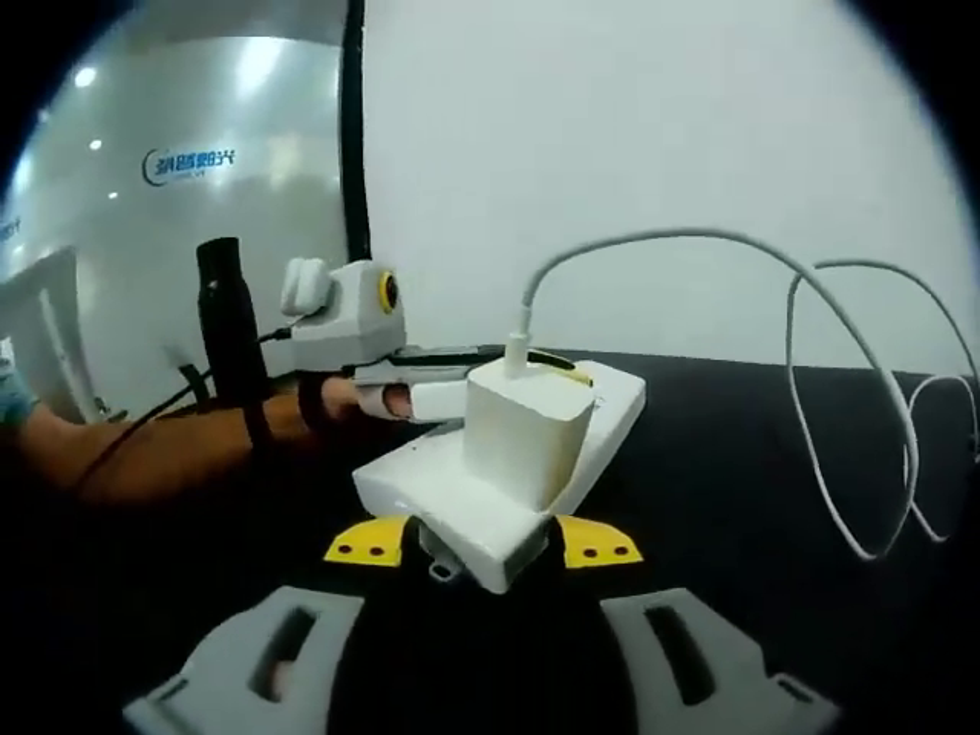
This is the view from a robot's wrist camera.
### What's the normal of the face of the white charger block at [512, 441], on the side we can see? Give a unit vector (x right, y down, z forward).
[-0.67, 0.26, -0.70]

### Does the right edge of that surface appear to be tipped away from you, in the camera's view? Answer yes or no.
No

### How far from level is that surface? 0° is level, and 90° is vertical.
90 deg

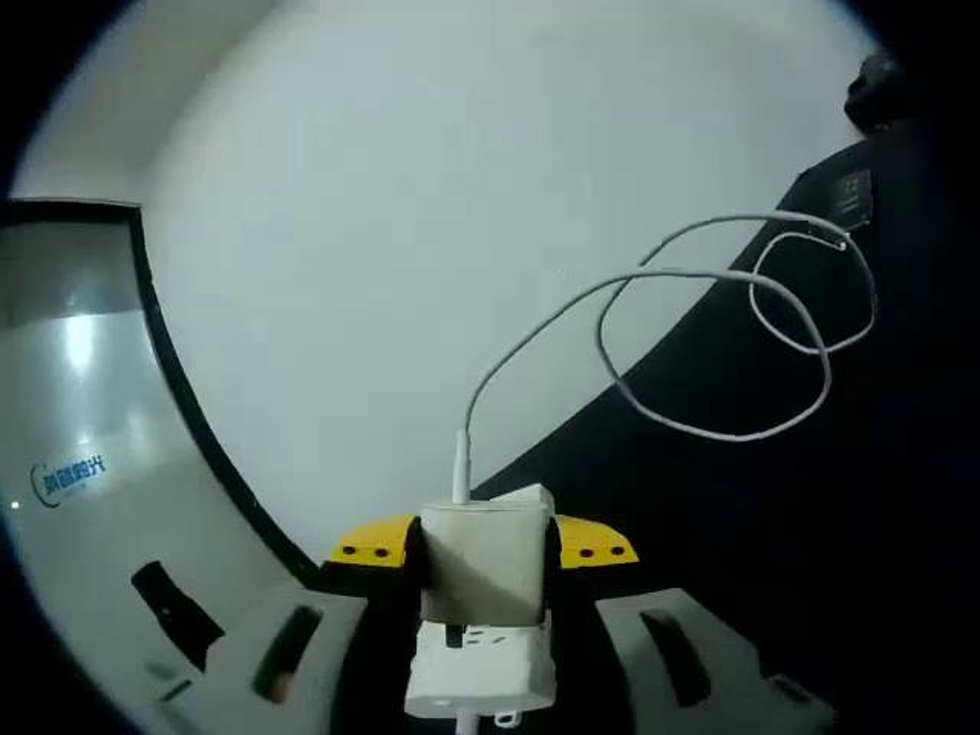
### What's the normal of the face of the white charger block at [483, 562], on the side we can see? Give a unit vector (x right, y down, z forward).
[-0.11, -0.31, -0.95]

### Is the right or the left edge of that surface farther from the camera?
Left

